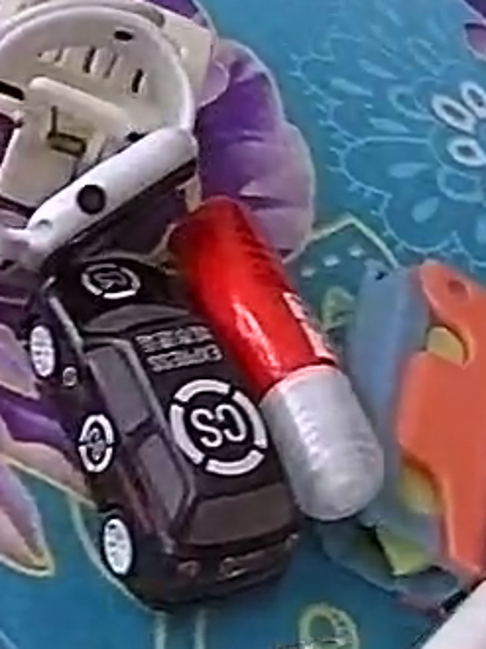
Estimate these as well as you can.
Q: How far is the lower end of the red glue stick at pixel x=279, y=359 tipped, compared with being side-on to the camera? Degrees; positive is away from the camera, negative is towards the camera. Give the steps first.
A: Ends: lower x=359, y=512; upper x=194, y=209
Axis, upper to lower (right, down, forward): x=0.41, y=0.71, z=-0.57
Result: -33
